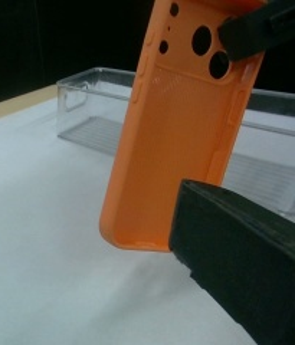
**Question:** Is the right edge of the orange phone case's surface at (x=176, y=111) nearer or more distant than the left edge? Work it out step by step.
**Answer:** Normal (right, down, forward): (0.64, 0.18, -0.75)
Result: more distant

